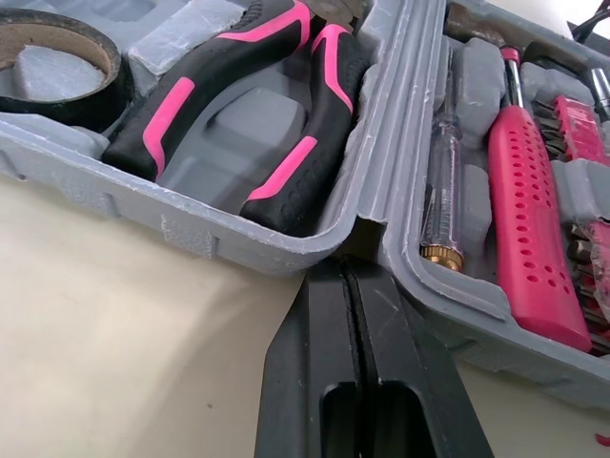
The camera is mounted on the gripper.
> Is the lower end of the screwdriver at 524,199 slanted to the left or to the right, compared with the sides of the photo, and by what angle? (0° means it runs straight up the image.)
right by 8 degrees
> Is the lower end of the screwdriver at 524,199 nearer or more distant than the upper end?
nearer
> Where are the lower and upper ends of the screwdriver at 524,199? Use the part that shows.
546,350 and 501,49
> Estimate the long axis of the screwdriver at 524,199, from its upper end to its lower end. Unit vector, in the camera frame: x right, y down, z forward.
(-0.28, 0.72, -0.64)
